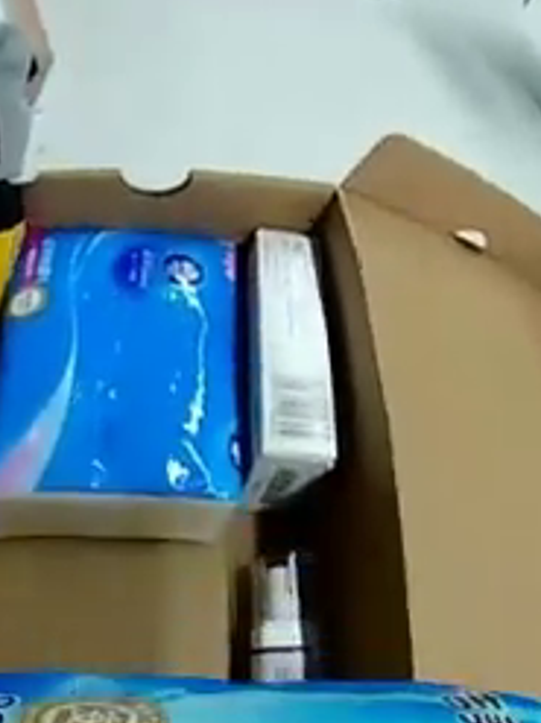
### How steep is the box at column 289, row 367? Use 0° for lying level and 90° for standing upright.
0 degrees

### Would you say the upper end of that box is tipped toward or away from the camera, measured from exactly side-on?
away

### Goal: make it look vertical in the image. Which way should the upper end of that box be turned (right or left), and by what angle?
turn it right by 3 degrees

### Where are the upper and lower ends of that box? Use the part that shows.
column 279, row 229 and column 294, row 508

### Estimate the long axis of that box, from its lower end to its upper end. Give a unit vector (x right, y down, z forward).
(-0.02, -0.84, 0.55)

